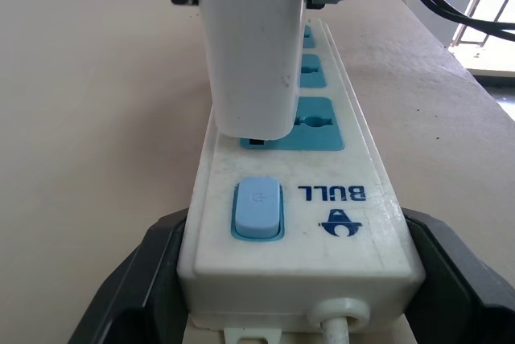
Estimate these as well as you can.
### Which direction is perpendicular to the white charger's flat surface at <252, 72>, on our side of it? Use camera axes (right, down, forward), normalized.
(-0.03, 0.70, -0.71)

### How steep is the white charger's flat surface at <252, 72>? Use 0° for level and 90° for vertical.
88°

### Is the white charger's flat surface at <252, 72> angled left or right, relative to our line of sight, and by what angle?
3° left

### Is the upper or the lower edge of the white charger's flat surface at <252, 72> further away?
lower

